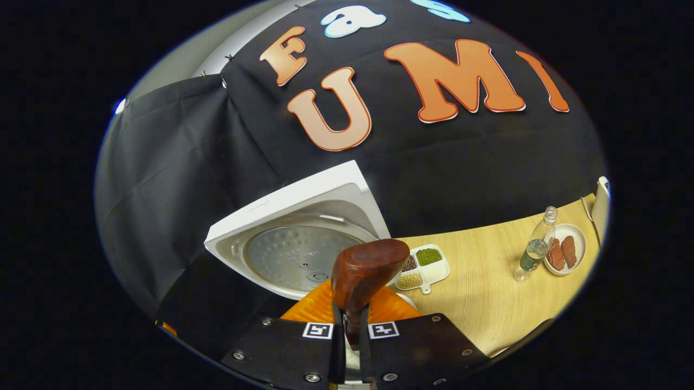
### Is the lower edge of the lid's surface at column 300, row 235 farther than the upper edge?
yes

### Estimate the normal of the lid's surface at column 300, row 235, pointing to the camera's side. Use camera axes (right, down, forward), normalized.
(0.07, 0.49, -0.87)

